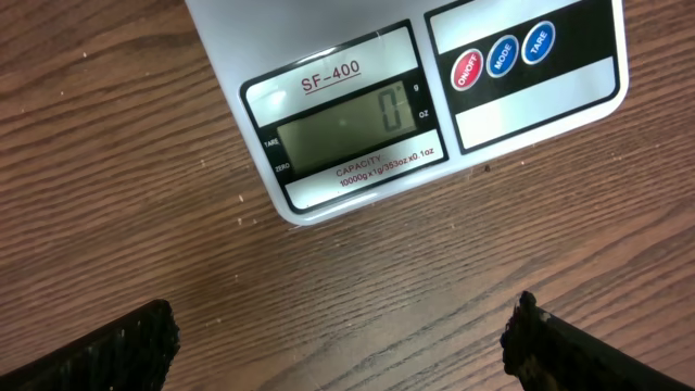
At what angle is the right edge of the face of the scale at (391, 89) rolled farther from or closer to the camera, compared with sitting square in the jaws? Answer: Farther by 4°
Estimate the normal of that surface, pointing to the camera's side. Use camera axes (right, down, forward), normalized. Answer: [0.06, 0.29, -0.95]
